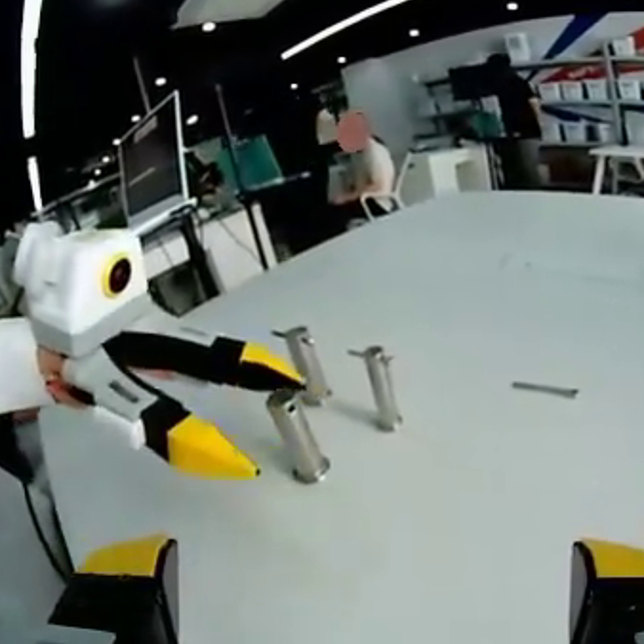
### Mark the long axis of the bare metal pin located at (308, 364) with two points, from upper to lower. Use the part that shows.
(293, 325) and (322, 402)

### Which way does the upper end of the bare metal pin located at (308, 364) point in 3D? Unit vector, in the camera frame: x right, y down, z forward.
(-0.30, -0.88, -0.38)

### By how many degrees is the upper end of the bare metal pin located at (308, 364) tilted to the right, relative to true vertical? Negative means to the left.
-2

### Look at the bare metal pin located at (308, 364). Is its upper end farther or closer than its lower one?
closer

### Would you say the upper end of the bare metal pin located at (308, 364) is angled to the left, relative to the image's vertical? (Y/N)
Y

